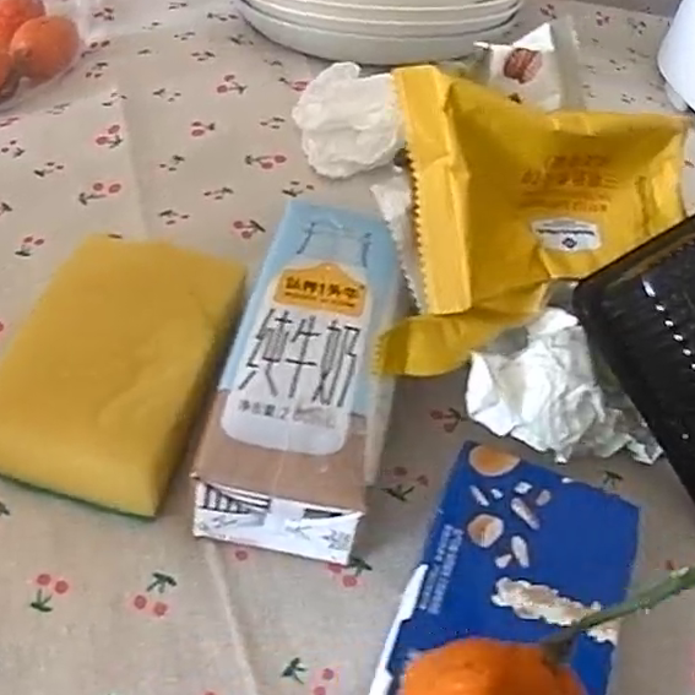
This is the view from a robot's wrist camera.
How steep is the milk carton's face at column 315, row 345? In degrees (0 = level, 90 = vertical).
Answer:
0 degrees
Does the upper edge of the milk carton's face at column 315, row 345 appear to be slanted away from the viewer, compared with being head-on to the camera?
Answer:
yes
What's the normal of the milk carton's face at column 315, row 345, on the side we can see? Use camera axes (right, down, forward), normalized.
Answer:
[0.13, -0.65, -0.74]
